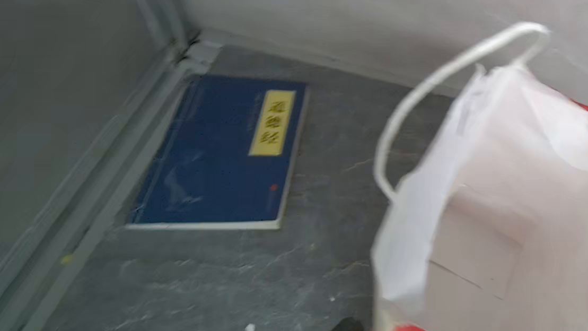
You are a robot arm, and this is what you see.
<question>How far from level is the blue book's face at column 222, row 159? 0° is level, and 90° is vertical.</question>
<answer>1°</answer>
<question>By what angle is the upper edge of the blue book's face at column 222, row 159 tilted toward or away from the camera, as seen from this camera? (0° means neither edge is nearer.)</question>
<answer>33° away</answer>
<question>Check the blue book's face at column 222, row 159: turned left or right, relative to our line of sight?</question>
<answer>left</answer>
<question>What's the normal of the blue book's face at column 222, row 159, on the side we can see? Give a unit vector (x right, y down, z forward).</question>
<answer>[-0.16, -0.51, -0.84]</answer>
